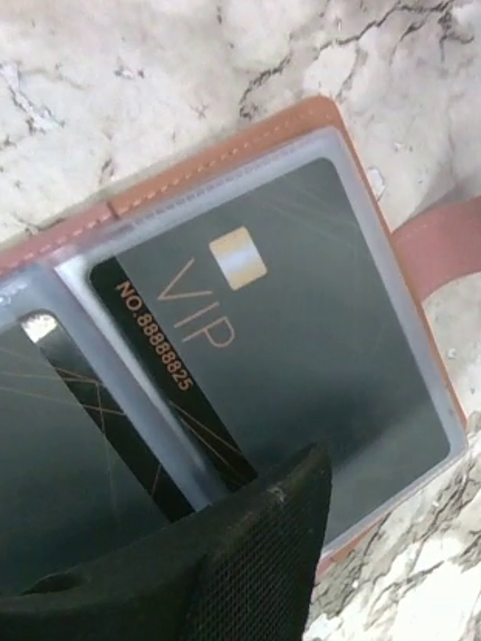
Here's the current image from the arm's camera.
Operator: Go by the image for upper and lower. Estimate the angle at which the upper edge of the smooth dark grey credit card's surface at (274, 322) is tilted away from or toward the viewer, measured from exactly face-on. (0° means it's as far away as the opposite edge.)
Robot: toward by 8 deg
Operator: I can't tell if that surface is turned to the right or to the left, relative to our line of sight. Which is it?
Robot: right
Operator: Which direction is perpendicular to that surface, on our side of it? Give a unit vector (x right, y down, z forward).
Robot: x=0.30, y=0.13, z=-0.95
